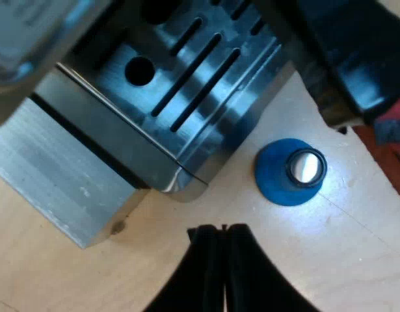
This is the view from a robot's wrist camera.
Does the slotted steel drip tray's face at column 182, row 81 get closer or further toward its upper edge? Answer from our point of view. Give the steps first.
Normal (right, down, forward): (-0.06, -0.08, -1.00)
Result: Further
